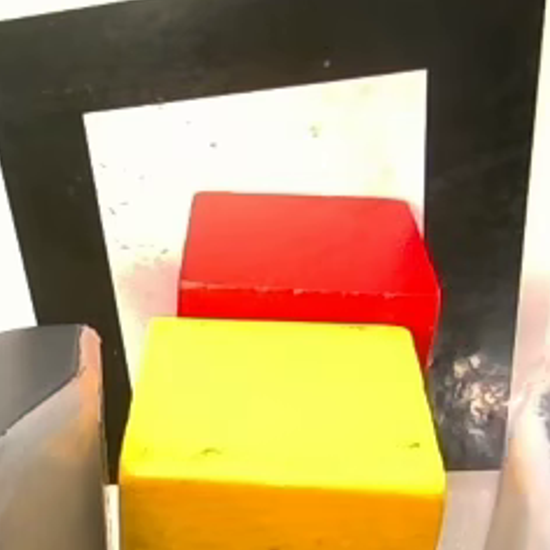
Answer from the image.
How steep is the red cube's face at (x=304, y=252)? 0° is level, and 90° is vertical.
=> 89 deg
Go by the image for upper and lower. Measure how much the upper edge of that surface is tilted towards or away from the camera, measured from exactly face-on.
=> away by 65 deg
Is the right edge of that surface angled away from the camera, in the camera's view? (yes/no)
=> yes
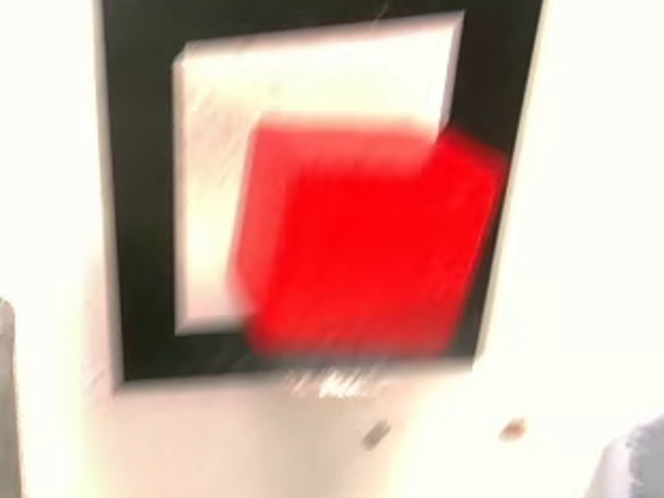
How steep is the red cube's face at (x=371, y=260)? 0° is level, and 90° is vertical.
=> 4 deg
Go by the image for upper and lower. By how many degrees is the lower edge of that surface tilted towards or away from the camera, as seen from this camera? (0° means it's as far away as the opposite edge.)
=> away by 23 deg
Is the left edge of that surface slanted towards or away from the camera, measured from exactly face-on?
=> towards
